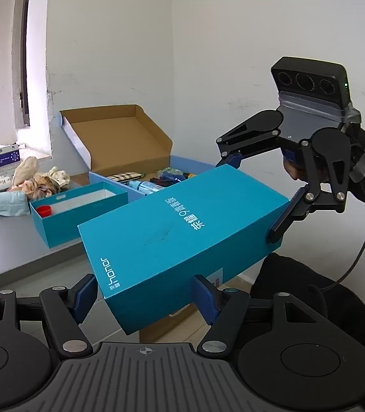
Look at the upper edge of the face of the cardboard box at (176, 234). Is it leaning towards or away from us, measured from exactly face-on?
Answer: away
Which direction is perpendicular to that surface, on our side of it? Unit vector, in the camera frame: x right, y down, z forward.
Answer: (-0.07, -0.77, -0.63)
